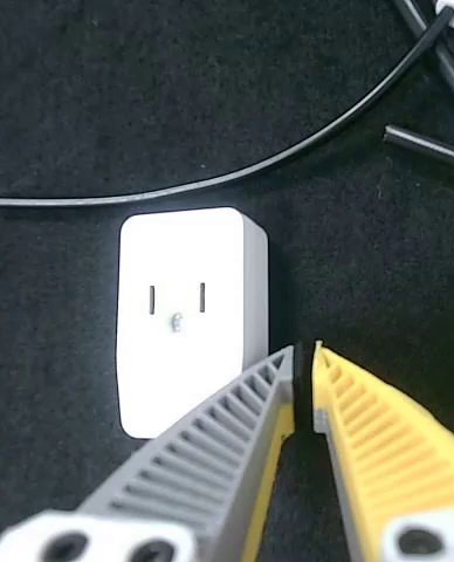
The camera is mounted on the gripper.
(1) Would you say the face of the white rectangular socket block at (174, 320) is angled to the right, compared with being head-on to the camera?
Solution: No.
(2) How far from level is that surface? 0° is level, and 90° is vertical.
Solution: 3°.
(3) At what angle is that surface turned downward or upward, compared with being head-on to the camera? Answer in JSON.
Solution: {"direction": "up", "degrees": 2}
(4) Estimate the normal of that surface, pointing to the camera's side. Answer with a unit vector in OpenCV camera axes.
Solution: [-0.24, -0.10, -0.96]
